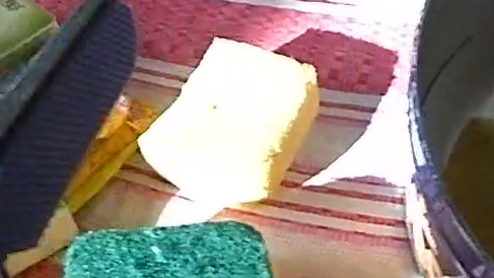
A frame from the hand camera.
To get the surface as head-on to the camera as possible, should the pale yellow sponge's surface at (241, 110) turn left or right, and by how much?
turn it 10° right
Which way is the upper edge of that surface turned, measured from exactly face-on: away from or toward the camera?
away from the camera
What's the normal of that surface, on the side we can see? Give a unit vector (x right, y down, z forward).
[-0.13, -0.58, -0.80]
